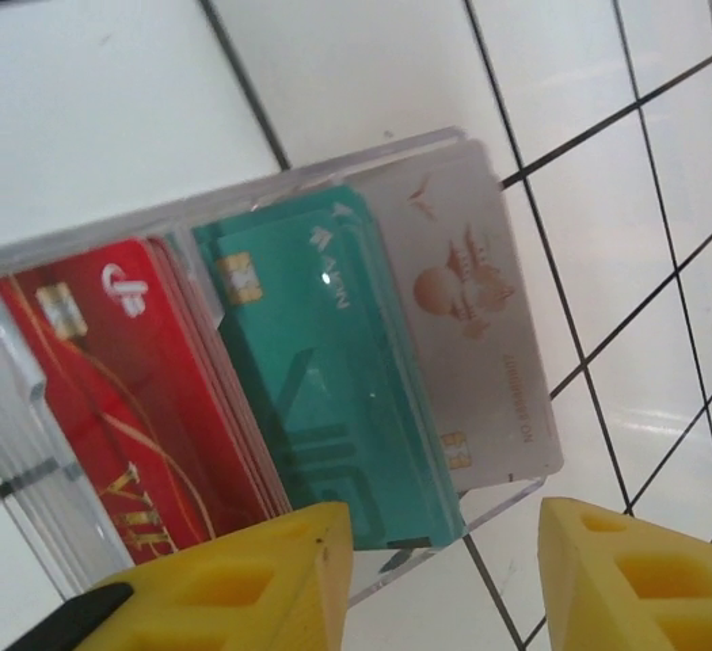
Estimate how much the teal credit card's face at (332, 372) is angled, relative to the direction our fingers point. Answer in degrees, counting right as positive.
-1

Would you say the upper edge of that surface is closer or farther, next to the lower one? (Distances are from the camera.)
closer

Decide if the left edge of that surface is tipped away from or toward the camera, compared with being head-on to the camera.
away from the camera

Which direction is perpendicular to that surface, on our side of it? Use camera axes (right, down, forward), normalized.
[-0.16, 0.32, -0.93]

